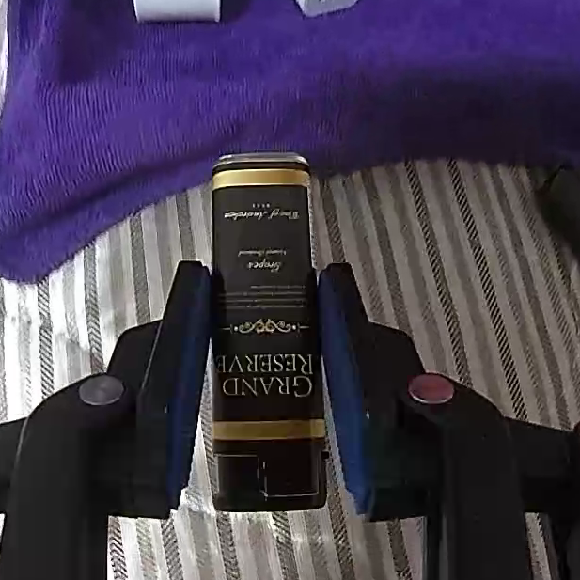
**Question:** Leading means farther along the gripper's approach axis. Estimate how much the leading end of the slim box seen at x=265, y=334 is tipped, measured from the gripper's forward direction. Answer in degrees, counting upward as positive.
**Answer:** 48

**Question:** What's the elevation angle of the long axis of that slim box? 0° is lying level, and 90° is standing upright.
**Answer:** 4°.

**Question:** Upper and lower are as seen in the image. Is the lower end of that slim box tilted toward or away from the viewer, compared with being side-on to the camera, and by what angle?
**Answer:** 7° toward.

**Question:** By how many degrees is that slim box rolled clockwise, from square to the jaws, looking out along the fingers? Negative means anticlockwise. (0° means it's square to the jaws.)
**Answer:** -3

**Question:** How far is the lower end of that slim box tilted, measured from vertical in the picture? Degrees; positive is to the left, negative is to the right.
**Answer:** -2

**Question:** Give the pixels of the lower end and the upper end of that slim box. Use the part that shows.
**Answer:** x=273, y=512 and x=258, y=154

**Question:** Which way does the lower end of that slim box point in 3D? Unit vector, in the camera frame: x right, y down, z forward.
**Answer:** (0.05, 0.98, -0.18)

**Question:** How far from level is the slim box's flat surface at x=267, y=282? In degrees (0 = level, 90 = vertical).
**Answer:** 5°.

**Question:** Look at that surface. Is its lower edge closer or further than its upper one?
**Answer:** Closer.

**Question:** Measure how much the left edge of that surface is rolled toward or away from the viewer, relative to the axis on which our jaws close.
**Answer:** 2° away.

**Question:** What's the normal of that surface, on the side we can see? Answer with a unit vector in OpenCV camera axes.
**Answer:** (0.02, -0.21, -0.98)

